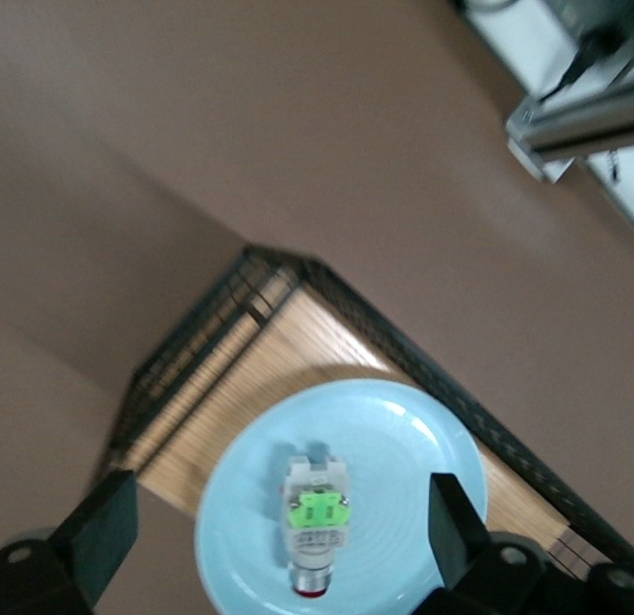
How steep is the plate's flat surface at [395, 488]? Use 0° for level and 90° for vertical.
2°
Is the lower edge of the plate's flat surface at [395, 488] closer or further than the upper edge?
further
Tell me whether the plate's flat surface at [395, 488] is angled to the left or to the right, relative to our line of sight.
right
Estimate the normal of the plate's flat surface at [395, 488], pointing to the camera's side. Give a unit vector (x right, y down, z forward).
(0.26, 0.14, -0.96)
